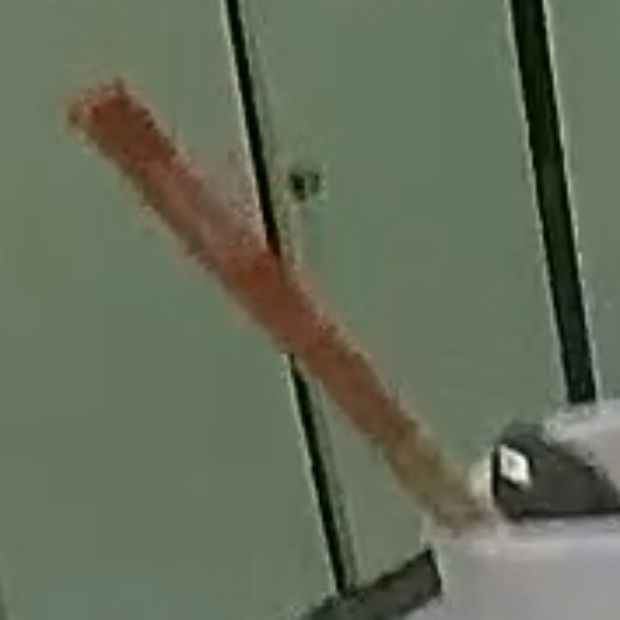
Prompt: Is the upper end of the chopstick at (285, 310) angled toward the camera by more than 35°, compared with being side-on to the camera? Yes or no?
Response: no

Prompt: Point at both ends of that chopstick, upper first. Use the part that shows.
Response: (91, 88) and (481, 532)

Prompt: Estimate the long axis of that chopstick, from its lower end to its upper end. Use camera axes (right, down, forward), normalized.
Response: x=-0.64, y=-0.72, z=-0.26

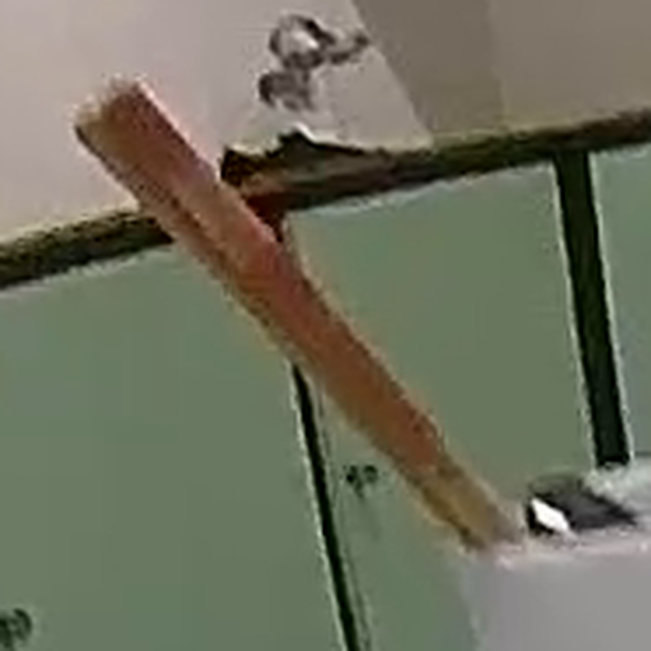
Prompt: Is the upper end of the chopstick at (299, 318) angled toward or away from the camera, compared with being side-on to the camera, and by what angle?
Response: toward the camera by 6°

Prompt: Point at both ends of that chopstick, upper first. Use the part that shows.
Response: (97, 98) and (502, 544)

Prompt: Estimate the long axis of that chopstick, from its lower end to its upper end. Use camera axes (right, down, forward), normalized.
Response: x=-0.66, y=-0.74, z=-0.12

